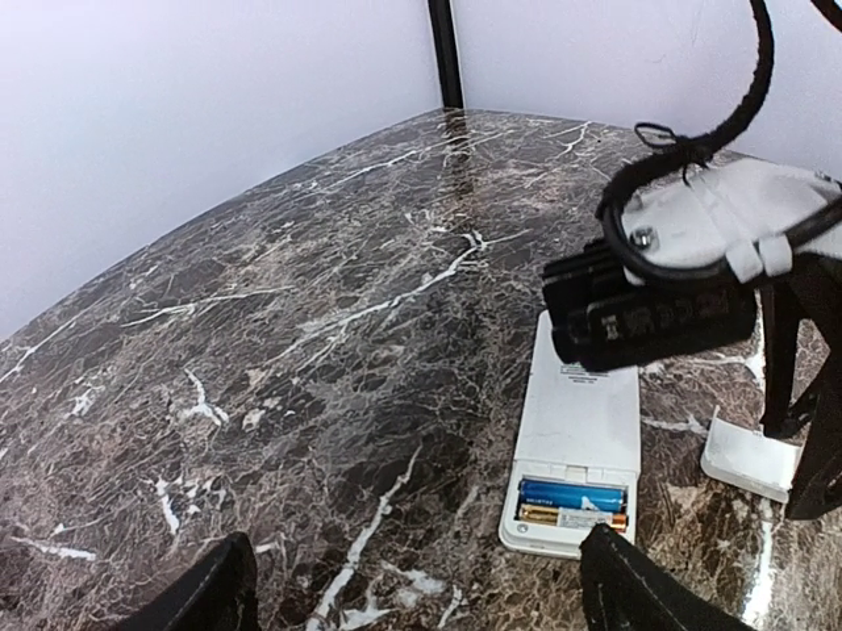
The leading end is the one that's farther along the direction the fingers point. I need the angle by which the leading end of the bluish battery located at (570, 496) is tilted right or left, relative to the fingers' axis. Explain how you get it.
Ends: left (519, 490); right (623, 500)
Axis, right to left (right, down, forward): (-0.95, -0.06, 0.32)
Fingers: (-0.02, -0.40, 0.92)
Result: Left by 71°

